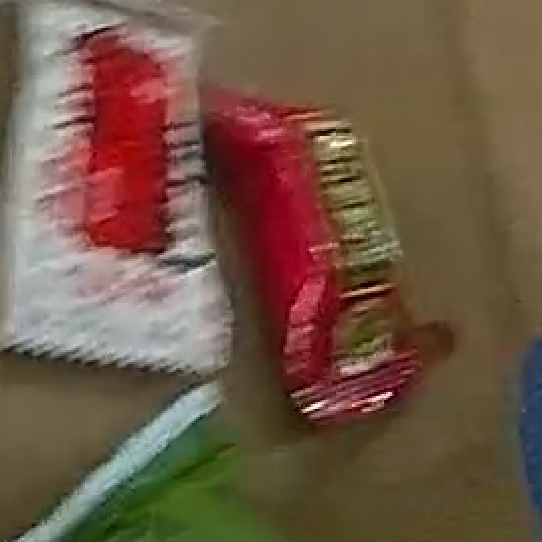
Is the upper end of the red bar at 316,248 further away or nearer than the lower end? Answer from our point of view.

further away

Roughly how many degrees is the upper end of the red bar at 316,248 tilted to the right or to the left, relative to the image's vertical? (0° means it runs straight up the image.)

17° left

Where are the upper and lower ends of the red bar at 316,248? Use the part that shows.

264,76 and 367,420

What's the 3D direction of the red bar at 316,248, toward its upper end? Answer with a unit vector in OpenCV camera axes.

x=-0.28, y=-0.95, z=0.15

